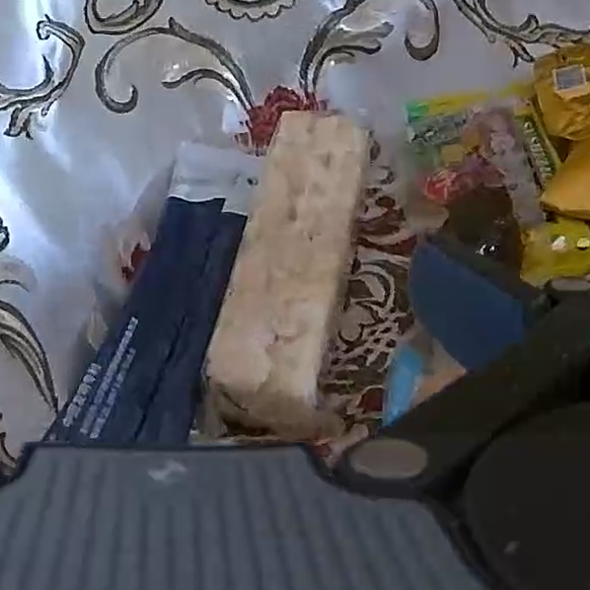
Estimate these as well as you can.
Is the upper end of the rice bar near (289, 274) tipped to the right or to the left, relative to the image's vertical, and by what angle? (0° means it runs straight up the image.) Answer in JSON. {"direction": "right", "degrees": 13}
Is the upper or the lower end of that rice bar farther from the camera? Upper
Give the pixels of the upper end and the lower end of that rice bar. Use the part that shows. (323, 112) and (249, 433)
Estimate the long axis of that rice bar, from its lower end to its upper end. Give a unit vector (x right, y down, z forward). [0.17, -0.79, 0.59]
